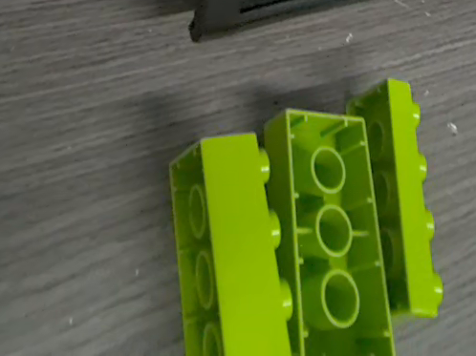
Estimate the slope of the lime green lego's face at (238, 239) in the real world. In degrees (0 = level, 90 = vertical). 1°
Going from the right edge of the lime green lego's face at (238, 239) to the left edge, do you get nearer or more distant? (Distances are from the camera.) Nearer
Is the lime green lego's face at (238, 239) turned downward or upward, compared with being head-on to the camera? Up
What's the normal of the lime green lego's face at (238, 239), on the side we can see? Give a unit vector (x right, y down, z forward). [0.39, -0.20, -0.90]
